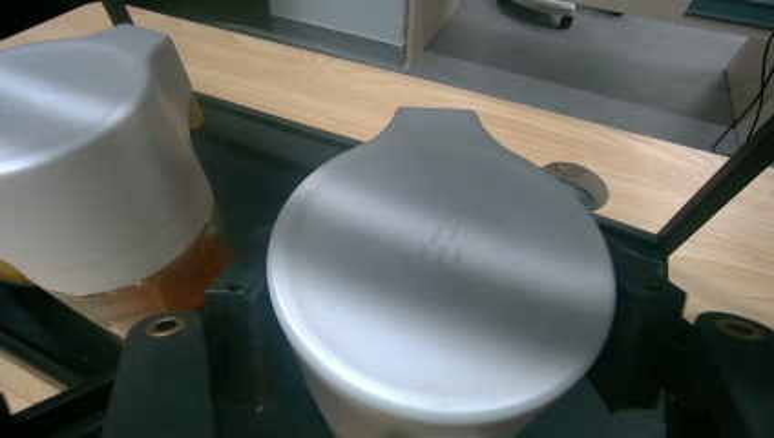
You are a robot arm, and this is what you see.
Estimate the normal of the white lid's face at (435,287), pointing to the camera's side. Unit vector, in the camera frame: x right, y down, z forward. x=-0.01, y=-0.64, z=-0.77
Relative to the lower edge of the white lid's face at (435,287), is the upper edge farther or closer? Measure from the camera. farther
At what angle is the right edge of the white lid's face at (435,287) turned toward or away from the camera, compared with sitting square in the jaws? toward by 1°
